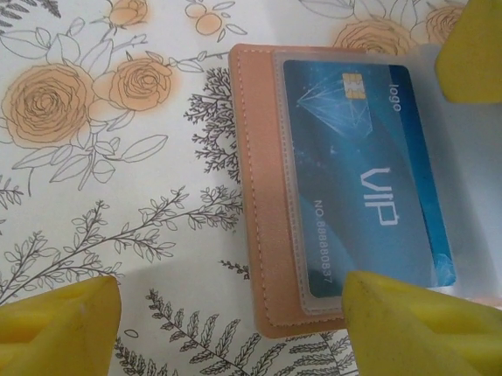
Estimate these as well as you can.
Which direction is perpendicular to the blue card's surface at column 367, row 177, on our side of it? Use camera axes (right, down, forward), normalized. (0.19, -0.18, -0.97)
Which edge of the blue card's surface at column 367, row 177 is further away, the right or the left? The right edge.
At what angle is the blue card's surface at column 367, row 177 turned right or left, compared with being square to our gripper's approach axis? 10 degrees right.
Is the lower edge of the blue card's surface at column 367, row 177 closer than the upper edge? Yes.
